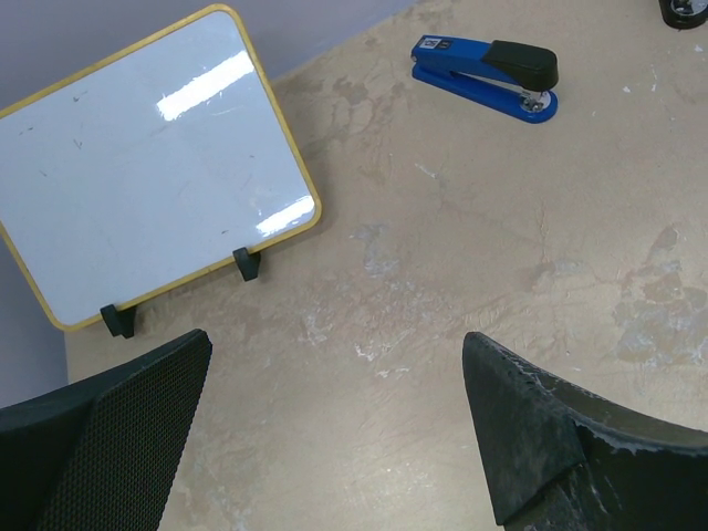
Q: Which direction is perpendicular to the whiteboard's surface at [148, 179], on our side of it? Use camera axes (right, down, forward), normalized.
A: x=-0.05, y=0.15, z=-0.99
